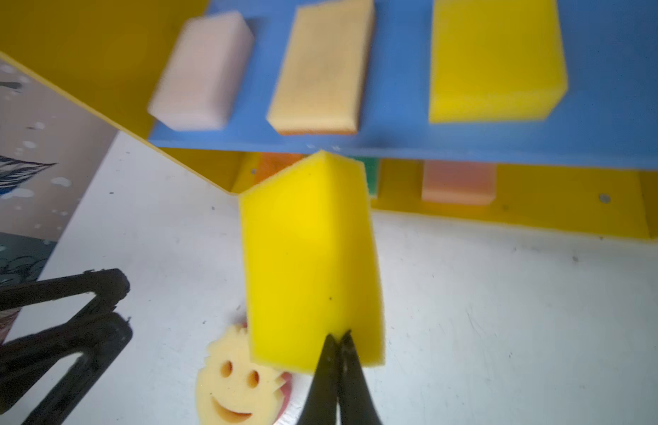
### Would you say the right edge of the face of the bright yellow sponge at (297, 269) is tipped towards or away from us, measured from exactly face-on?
Towards

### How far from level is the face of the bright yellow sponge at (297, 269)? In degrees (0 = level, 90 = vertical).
29 degrees

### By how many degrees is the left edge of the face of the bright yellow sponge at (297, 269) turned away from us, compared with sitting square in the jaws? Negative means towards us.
40

